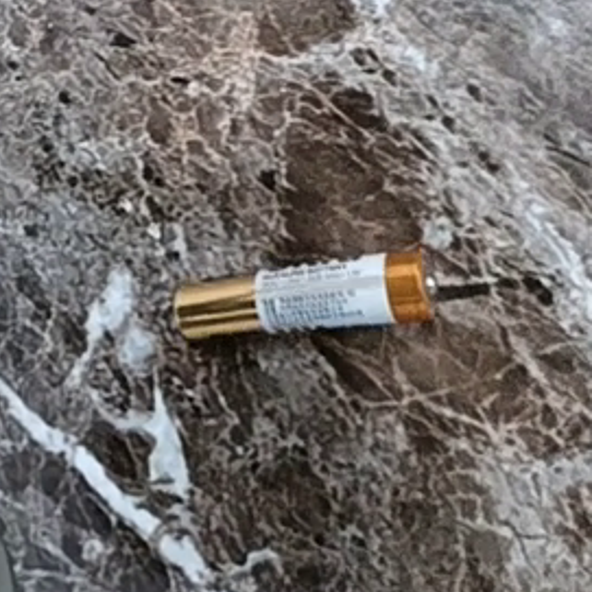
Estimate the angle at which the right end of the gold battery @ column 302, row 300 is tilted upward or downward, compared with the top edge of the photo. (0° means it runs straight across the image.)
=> 6 degrees upward
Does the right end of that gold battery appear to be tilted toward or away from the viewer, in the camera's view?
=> toward the viewer
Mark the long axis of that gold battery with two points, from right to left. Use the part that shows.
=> column 430, row 288 and column 175, row 315
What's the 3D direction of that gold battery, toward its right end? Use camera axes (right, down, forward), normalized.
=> [0.91, -0.12, -0.39]
